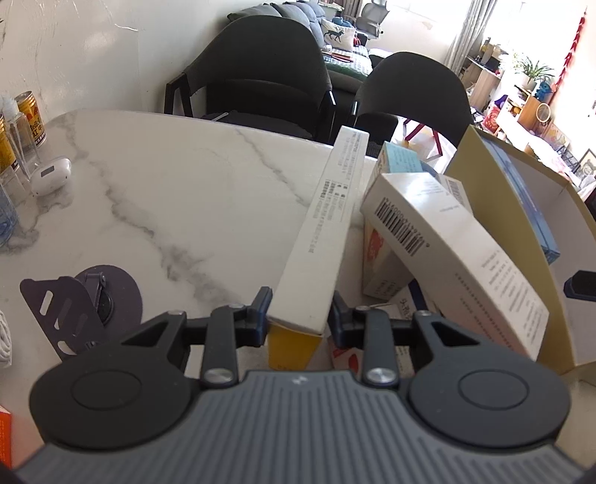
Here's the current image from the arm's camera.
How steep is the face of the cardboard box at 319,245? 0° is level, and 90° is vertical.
7°

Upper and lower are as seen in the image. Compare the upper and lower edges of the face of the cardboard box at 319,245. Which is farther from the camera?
Upper

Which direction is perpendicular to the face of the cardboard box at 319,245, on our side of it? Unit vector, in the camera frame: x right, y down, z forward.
x=0.06, y=-0.62, z=-0.78

